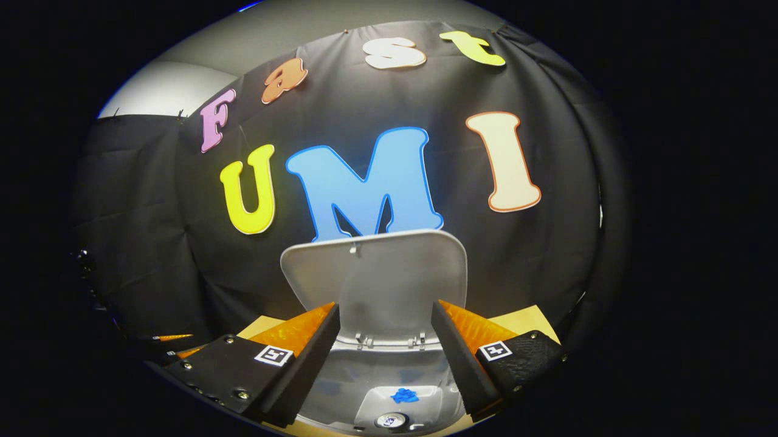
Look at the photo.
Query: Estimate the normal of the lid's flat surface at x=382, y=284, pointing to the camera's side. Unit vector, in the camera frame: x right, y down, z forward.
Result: x=-0.08, y=0.31, z=-0.95
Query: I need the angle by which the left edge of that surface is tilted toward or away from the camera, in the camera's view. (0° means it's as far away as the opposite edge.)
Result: 9° away from the camera
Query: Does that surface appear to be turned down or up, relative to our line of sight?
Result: down
